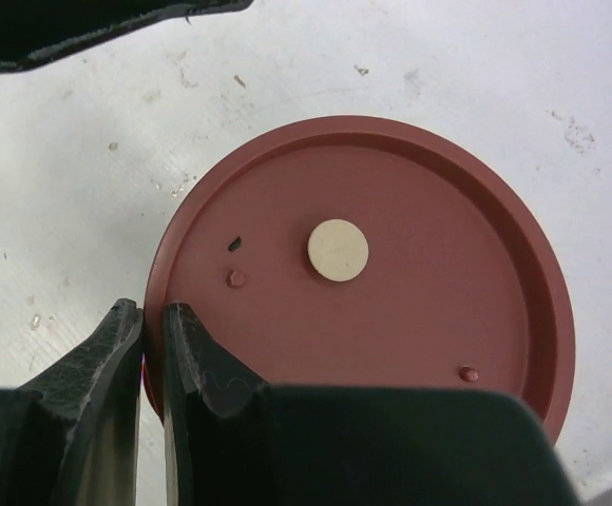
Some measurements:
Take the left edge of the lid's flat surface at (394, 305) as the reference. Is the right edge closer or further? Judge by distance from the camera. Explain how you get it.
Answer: Normal (right, down, forward): (0.32, -0.09, -0.94)
Result: further
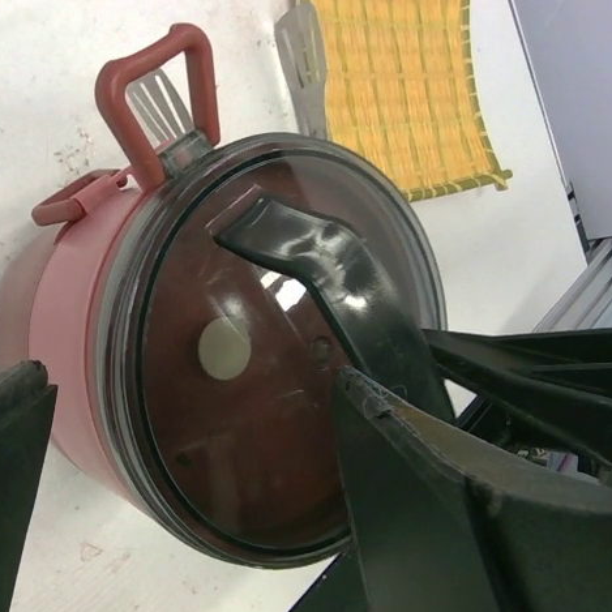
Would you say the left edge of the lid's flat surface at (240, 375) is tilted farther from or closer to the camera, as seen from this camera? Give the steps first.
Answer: Normal (right, down, forward): (0.58, 0.02, -0.81)
Result: closer to the camera
